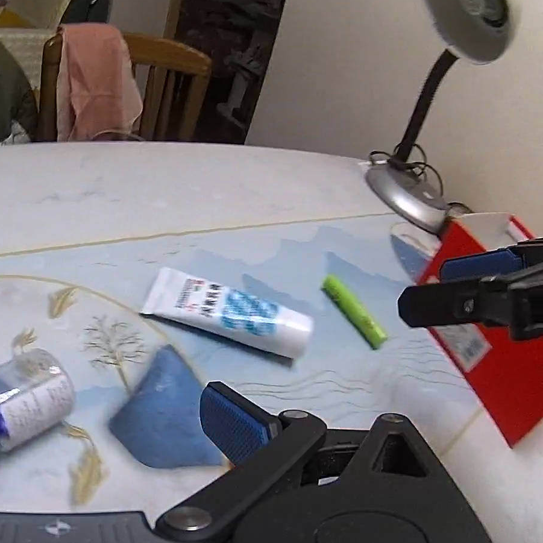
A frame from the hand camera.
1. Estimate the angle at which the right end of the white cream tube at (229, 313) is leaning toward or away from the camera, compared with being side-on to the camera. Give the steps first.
Ends: right (308, 343); left (149, 283)
Axis, left to right (right, down, forward): x=0.95, y=0.32, z=-0.01
Result: Toward the camera by 4 degrees
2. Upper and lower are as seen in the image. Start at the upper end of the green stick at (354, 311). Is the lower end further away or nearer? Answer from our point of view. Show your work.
Ends: lower (382, 345); upper (324, 278)
Axis, upper to lower (right, down, forward): x=0.61, y=0.65, z=-0.46
Result: Nearer
